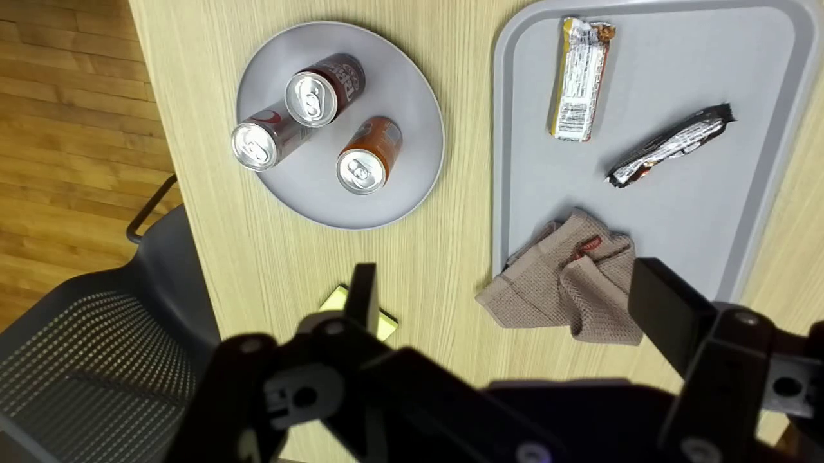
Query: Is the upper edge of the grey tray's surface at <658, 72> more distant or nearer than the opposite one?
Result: nearer
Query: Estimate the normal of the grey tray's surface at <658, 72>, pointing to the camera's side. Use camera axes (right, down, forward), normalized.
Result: [-0.19, 0.51, -0.84]
